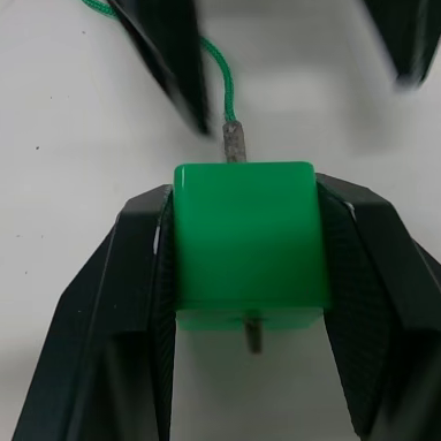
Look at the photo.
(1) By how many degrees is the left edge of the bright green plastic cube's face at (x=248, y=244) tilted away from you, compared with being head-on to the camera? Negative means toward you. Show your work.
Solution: Normal (right, down, forward): (0.01, -0.28, -0.96)
Result: -4
